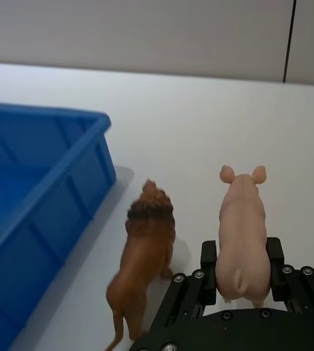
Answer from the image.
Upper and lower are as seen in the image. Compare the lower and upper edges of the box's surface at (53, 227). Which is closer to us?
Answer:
Upper
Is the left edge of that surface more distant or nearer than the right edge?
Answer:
Nearer
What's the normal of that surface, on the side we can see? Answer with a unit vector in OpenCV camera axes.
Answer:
[0.95, 0.15, -0.27]
